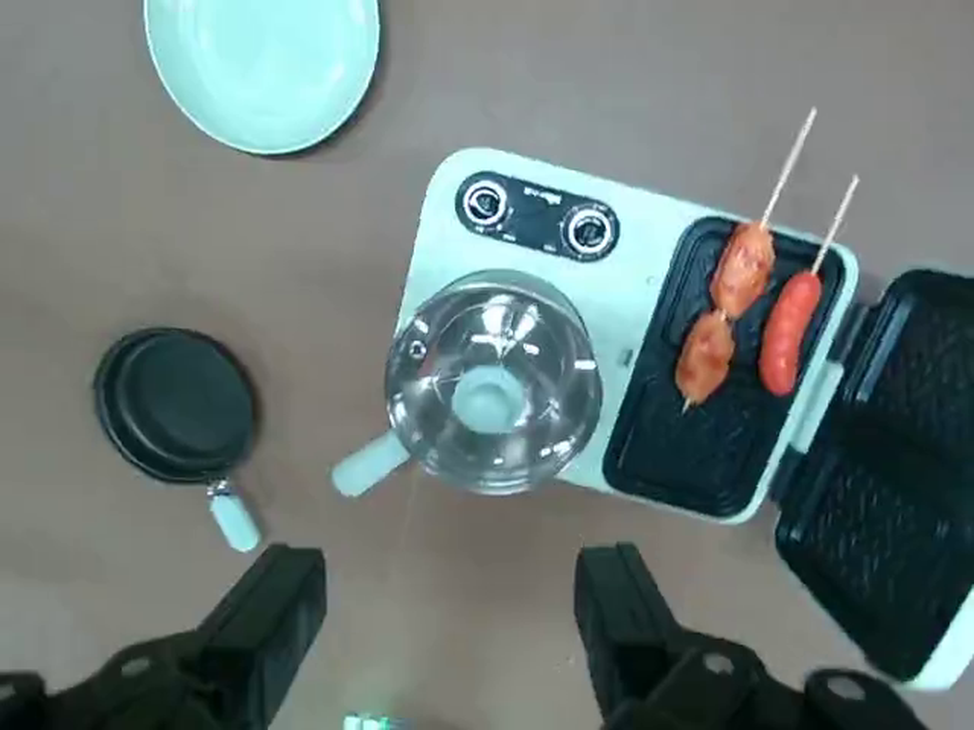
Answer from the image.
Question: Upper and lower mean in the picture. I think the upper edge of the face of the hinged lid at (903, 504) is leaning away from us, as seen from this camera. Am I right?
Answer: yep

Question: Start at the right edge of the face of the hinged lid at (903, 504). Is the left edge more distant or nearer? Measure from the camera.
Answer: more distant

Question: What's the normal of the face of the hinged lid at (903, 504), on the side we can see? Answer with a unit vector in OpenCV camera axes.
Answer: x=-0.97, y=-0.22, z=-0.13

